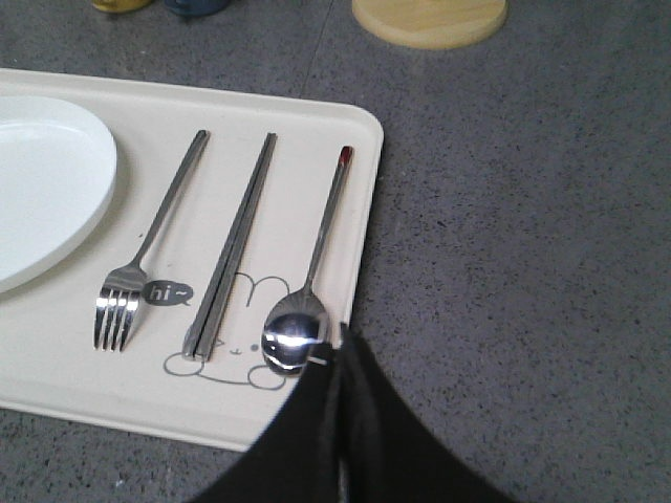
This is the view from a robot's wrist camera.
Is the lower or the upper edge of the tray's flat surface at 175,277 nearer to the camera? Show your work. Normal (right, down, forward): [-0.01, -0.60, -0.80]
Result: Lower.
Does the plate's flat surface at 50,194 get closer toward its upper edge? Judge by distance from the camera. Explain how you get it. Normal (right, down, forward): [0.04, -0.60, -0.80]
Result: No.
